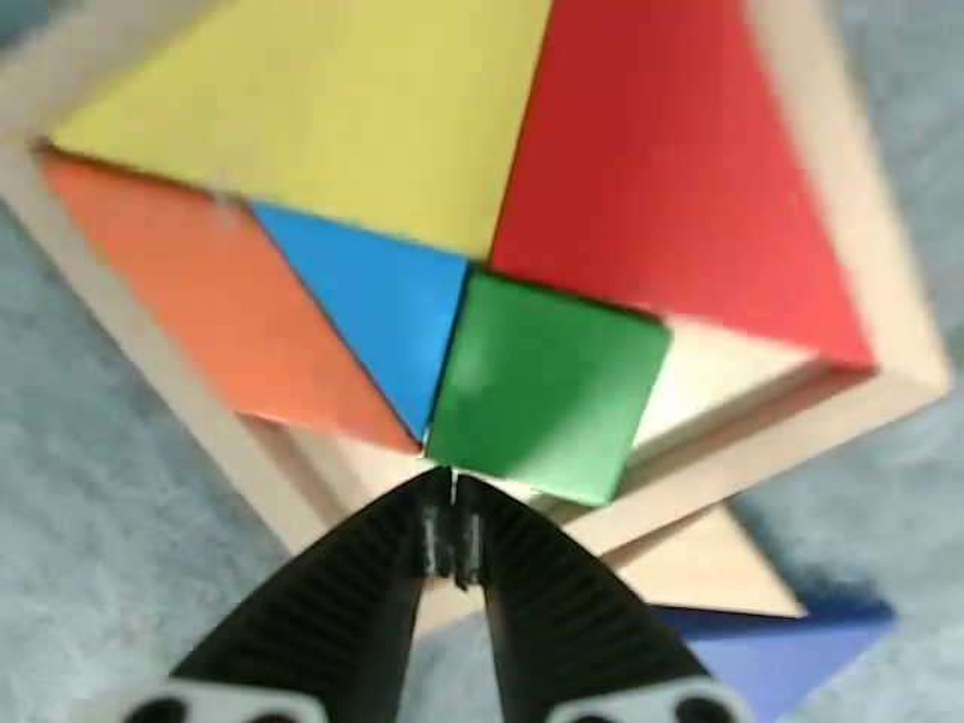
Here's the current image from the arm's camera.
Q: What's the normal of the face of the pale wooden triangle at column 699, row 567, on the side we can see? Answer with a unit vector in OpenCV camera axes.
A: [0.02, 0.39, -0.92]
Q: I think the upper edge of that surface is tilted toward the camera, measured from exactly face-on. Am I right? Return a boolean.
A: true
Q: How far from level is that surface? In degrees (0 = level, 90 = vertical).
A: 4°
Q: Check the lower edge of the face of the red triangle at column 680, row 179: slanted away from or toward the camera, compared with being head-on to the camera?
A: away from the camera
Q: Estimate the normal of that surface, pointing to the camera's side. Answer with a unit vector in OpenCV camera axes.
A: [-0.01, 0.39, -0.92]
